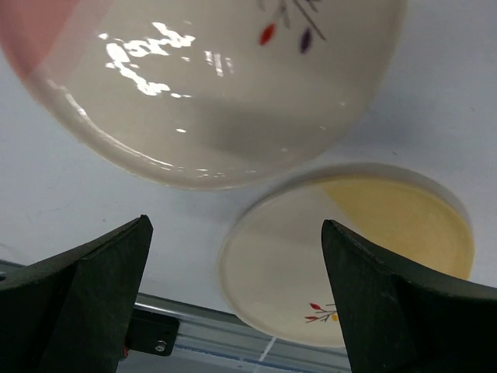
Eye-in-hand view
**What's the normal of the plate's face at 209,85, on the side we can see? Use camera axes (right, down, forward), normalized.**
x=-0.06, y=0.56, z=-0.83

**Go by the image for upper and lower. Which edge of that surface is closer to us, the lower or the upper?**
the upper edge

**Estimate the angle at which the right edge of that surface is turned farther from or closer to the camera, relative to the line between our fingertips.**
3° closer to the camera

